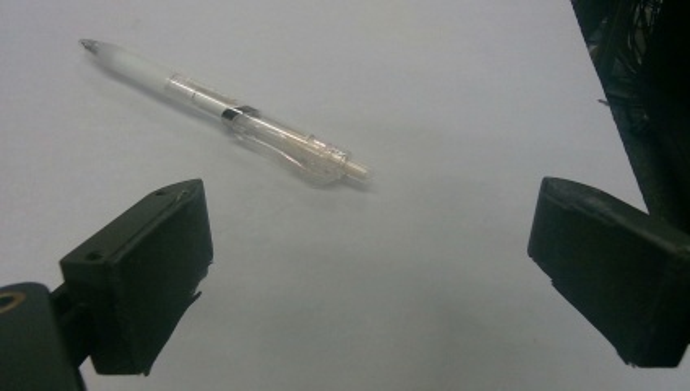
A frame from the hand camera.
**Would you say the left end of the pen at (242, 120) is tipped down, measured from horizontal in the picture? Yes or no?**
no

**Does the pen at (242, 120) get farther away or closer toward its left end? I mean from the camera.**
farther away

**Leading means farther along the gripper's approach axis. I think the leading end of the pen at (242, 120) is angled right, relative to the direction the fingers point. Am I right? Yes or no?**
no

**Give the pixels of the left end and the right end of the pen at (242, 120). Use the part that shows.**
(81, 39) and (366, 183)

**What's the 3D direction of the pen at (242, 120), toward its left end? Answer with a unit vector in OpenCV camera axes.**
[-0.88, -0.46, 0.15]

